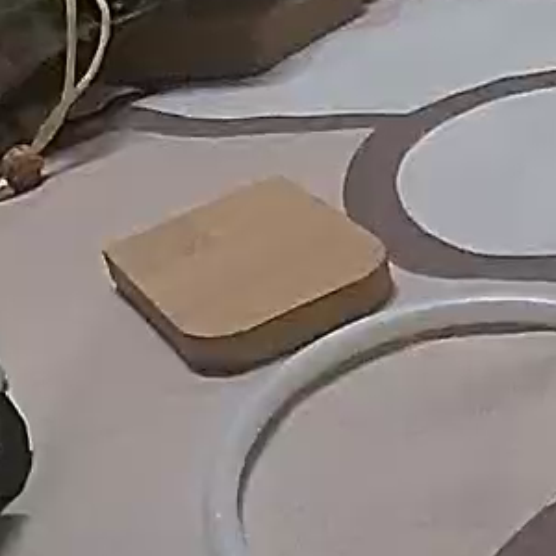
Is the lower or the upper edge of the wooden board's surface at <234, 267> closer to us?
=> lower
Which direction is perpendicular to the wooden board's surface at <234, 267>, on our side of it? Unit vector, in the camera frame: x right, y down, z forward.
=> (-0.23, -0.83, -0.51)
